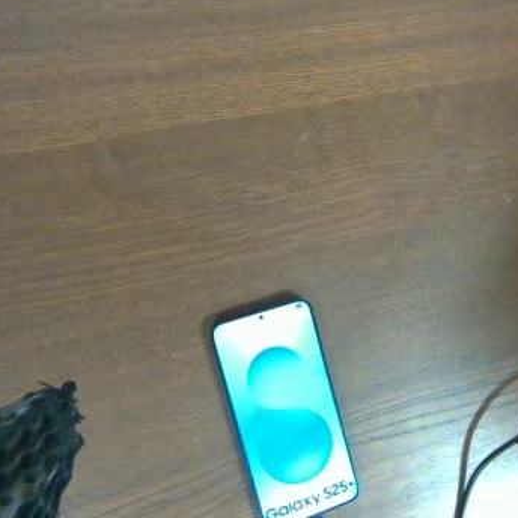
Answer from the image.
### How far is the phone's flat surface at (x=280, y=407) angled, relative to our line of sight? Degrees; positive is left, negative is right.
-11

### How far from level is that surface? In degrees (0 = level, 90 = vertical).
1 degree

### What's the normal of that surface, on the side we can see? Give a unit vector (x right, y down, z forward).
x=0.14, y=0.00, z=-0.99

